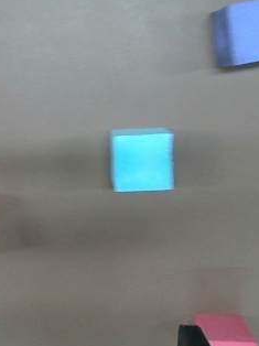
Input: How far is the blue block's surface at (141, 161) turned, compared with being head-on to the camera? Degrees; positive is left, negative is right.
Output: -5
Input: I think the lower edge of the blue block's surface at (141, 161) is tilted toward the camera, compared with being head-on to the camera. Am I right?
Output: No.
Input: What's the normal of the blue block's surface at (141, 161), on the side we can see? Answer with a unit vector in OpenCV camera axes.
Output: (0.06, 0.19, -0.98)
